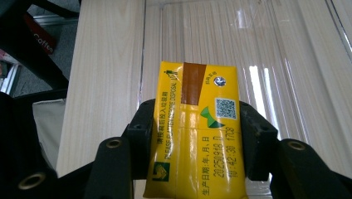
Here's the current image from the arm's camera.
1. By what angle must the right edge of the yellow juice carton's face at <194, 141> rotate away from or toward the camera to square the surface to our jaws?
Turn it away from the camera by 5°
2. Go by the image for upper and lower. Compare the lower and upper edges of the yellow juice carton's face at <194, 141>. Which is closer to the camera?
The lower edge
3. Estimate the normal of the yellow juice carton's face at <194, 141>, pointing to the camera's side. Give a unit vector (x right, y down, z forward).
[-0.08, -0.38, -0.92]
